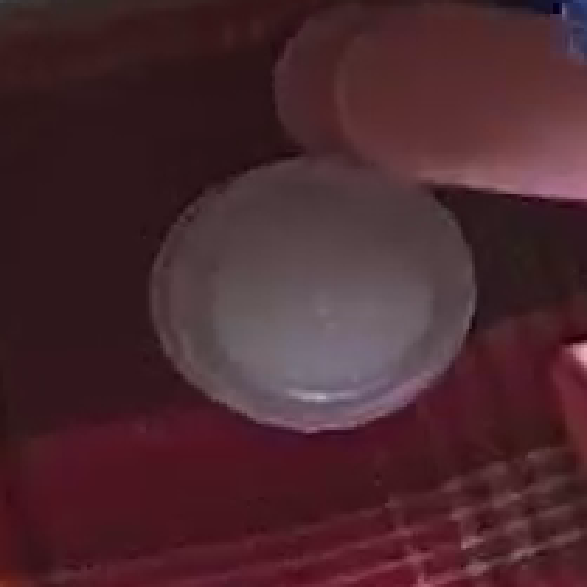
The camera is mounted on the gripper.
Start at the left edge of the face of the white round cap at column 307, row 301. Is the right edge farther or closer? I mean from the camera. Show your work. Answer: Normal (right, down, forward): [0.14, 0.08, -0.99]
Result: Farther.
